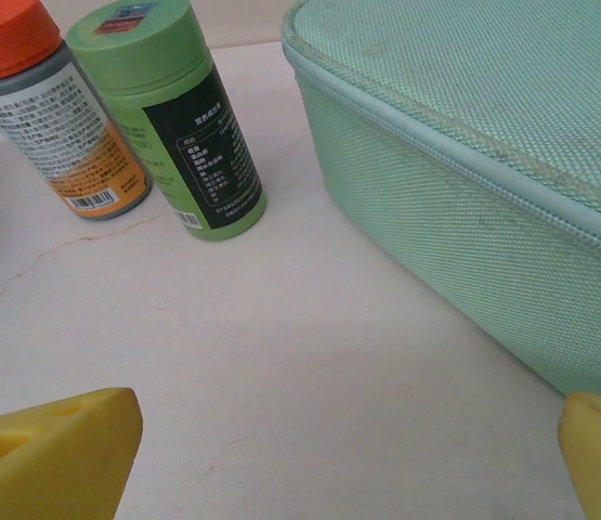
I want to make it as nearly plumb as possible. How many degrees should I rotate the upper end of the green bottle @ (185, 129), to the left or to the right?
Turn it right by 1°.
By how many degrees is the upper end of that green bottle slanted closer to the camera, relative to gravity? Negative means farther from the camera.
0
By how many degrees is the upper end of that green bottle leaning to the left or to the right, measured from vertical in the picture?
Left by 27°.
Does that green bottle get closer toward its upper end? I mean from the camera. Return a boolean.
True
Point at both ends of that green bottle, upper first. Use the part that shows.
(118, 1) and (239, 233)
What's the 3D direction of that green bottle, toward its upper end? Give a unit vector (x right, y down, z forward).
[-0.23, -0.61, -0.76]
